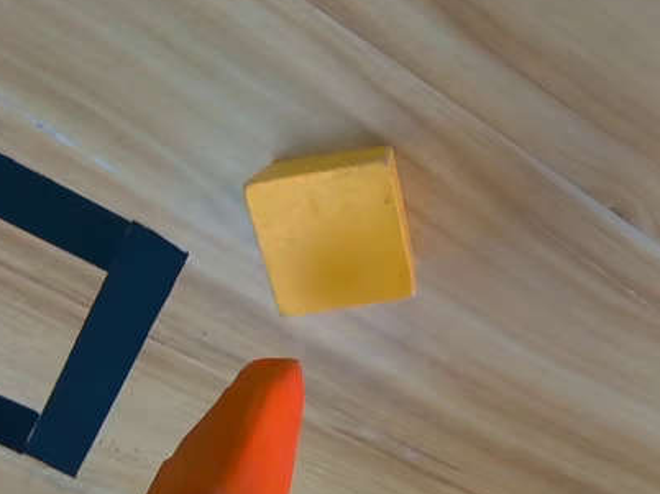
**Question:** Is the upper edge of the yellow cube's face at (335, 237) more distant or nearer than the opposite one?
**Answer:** Nearer

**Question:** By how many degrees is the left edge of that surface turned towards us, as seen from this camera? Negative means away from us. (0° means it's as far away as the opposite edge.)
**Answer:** -6

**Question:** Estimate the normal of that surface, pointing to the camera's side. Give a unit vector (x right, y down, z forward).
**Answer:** (-0.11, 0.29, -0.95)

